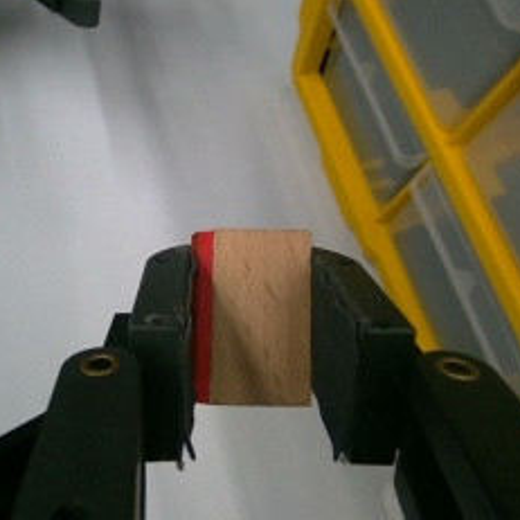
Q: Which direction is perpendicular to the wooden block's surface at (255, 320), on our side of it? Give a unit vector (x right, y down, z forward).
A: (0.08, -0.07, -0.99)
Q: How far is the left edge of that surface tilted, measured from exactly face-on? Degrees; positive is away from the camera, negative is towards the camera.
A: -4
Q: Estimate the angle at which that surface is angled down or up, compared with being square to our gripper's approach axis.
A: up by 23 degrees
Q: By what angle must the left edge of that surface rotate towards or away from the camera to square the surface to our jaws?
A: turn it towards the camera by 3 degrees
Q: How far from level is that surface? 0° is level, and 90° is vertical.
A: 13 degrees
